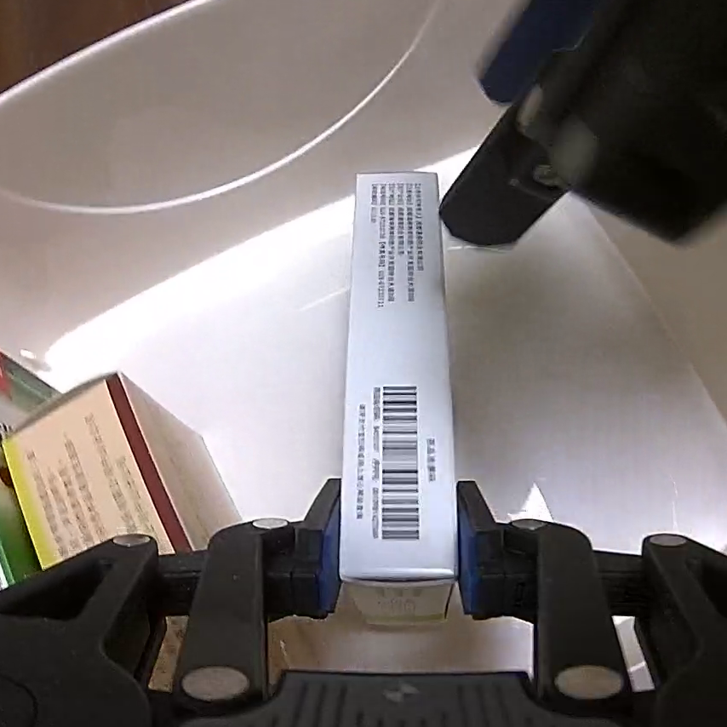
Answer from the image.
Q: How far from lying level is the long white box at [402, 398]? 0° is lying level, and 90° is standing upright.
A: 9 deg
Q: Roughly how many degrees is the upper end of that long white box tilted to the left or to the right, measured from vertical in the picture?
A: 0 deg
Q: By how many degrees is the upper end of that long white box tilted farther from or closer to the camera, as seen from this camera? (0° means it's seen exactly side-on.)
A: Farther from the camera by 29 deg
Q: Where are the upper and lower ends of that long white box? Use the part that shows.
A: [403, 172] and [401, 623]
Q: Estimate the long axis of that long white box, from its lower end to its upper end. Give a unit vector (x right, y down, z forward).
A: (0.03, -0.88, 0.48)
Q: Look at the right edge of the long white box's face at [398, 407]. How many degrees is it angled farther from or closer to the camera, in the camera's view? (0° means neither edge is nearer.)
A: Closer to the camera by 3 deg
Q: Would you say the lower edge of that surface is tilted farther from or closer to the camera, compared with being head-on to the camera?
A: Closer to the camera
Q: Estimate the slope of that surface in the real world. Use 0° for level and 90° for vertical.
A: 9 deg
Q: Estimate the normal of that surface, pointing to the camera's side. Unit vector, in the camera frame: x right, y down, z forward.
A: (-0.09, -0.48, -0.87)
